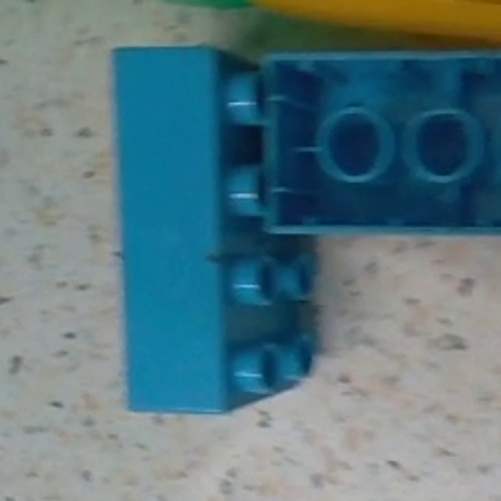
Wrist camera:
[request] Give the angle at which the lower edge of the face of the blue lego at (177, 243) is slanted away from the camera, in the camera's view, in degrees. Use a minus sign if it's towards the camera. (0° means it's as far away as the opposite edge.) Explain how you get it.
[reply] Normal (right, down, forward): (-0.45, 0.01, -0.89)
Result: 0
